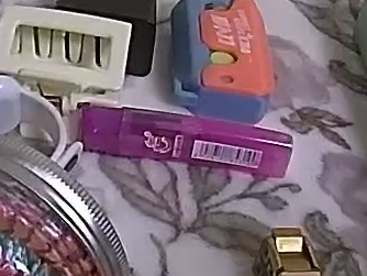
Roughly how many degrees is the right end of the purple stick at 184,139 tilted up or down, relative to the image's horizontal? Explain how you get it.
Ends: right 291,159; left 75,124
Result: down by 9°
